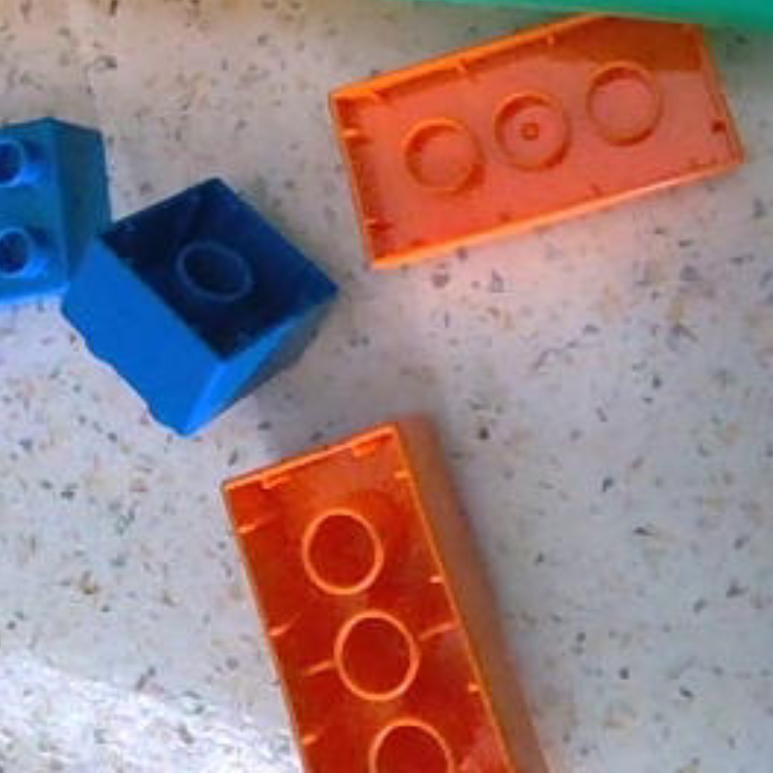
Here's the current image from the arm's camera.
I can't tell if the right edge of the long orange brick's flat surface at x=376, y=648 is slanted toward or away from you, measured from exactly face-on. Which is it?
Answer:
Toward.
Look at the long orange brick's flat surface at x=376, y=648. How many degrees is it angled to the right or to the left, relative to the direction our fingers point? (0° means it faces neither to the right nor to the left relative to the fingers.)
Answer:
14 degrees left.
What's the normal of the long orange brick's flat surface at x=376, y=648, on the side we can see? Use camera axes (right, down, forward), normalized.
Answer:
(-0.19, -0.04, -0.98)
